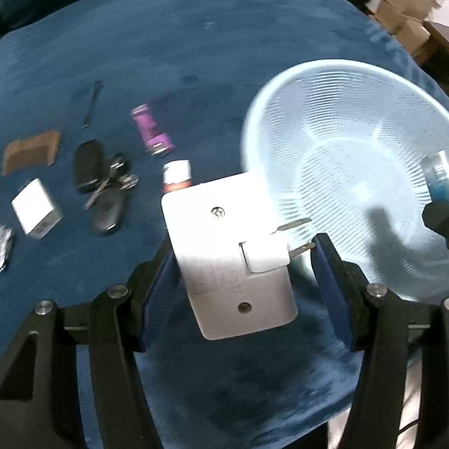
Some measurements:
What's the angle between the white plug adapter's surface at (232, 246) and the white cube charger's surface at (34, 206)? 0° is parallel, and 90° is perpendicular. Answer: 14 deg
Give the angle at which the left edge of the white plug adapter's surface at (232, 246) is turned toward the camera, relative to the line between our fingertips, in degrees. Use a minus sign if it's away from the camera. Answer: 3
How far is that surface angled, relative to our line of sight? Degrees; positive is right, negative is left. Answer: 0
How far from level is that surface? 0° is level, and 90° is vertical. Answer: 18 deg
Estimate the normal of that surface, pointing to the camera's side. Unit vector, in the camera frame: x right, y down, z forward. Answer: [-0.02, -0.01, -1.00]
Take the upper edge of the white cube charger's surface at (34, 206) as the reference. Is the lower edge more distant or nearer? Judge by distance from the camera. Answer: nearer
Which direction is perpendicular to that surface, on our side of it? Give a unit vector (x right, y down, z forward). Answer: [0.06, -0.24, -0.97]
